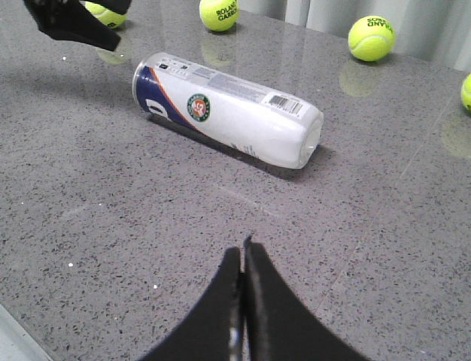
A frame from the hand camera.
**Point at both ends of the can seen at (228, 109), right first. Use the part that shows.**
(317, 146) and (135, 69)

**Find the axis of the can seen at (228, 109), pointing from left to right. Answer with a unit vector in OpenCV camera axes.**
[0.83, 0.42, -0.37]

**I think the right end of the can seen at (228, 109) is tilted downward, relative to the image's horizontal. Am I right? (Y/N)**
Y

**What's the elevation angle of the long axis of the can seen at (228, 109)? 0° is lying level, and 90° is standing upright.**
2°

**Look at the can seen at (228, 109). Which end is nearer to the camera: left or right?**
right

